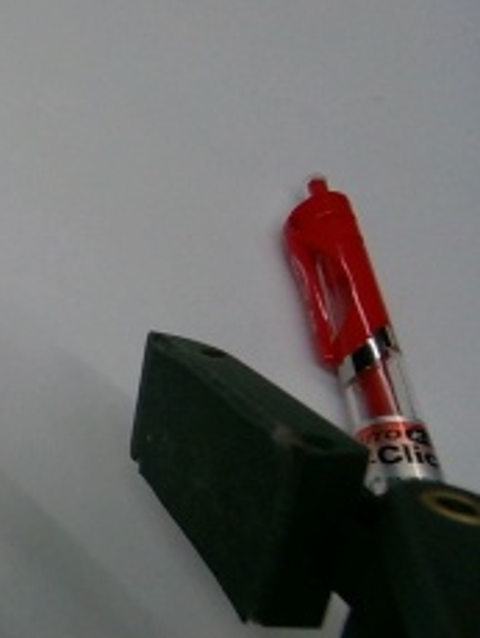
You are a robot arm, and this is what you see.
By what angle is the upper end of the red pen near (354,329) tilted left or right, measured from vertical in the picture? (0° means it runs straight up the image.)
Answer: 19° left.
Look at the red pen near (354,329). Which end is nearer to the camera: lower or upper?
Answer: The lower end.
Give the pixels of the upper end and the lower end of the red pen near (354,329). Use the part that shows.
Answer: (302,183) and (410,490)
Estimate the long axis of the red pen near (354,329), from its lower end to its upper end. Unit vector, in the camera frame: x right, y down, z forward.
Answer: (-0.16, -0.81, 0.57)
